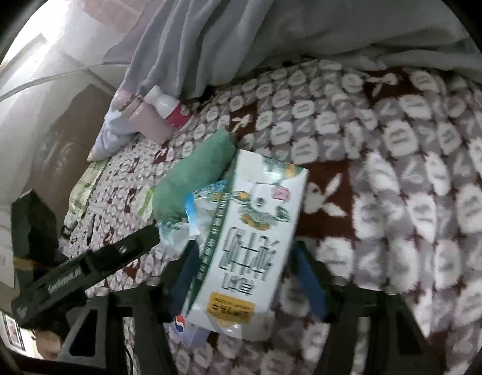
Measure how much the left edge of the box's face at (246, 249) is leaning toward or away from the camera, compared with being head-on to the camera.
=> 4° toward the camera
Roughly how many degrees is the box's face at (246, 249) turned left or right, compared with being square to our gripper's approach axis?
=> 3° right
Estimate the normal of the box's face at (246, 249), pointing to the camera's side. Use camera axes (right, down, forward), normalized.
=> (0.04, -0.25, -0.97)
